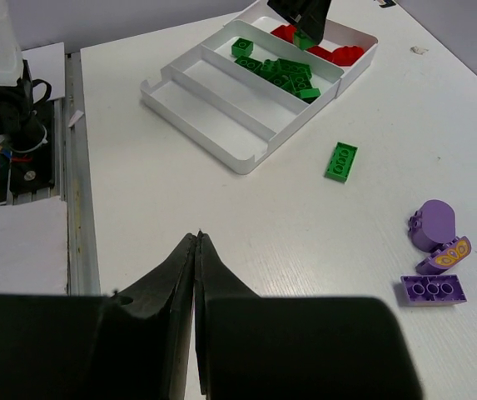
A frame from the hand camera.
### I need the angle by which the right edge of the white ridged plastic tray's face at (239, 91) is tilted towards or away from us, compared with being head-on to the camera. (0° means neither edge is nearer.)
3 degrees towards

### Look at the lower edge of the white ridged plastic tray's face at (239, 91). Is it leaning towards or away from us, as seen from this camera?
towards

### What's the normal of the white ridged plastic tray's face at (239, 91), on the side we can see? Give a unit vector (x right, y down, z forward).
(-0.02, -0.51, -0.86)

